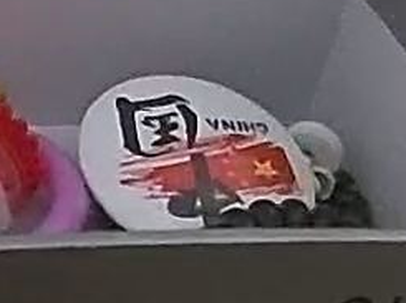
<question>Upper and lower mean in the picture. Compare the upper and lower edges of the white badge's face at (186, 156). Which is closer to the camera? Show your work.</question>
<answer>Normal (right, down, forward): [0.28, -0.67, -0.68]
Result: Lower.</answer>
